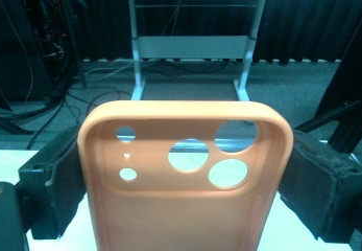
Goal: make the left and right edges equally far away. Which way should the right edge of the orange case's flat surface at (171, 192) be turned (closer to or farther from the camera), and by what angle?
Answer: Turn it 3° closer to the camera.
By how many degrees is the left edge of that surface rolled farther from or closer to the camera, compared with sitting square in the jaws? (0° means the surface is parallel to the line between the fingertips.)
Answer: 1° farther.
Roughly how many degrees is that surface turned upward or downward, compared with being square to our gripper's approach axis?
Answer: 3° down.
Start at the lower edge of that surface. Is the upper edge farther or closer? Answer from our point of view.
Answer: Closer.
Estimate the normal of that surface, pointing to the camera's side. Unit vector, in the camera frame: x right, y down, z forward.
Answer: (0.09, 0.36, -0.93)
